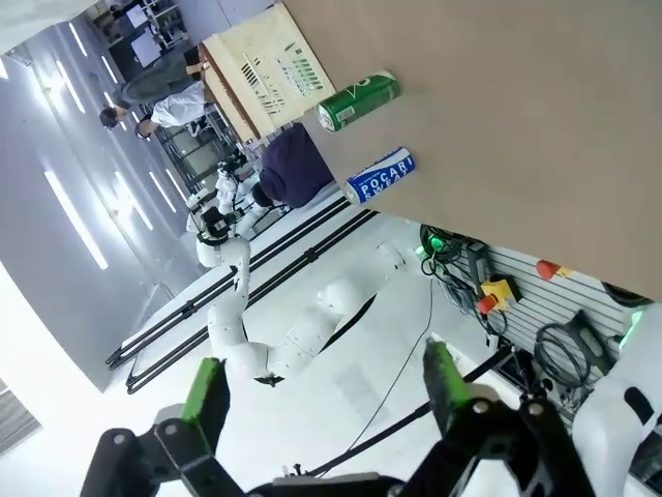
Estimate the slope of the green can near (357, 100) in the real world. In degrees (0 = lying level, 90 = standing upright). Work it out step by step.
Ends: right (396, 79); left (319, 122)
Axis, left to right (right, down, forward): [0.82, -0.56, 0.10]
Up: [-0.82, 0.55, -0.15]
Result: 87 degrees.
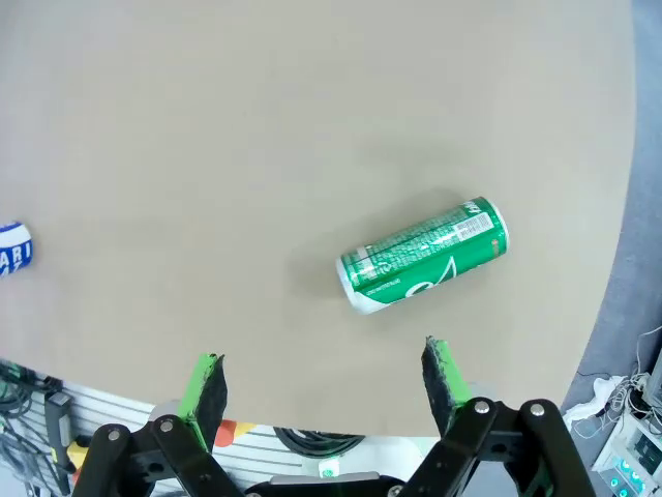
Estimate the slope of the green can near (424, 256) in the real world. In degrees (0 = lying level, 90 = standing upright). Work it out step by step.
Ends: right (503, 219); left (345, 292)
Axis, left to right (right, down, forward): [0.91, -0.41, -0.01]
Up: [0.03, 0.22, -0.97]
Result: 3 degrees.
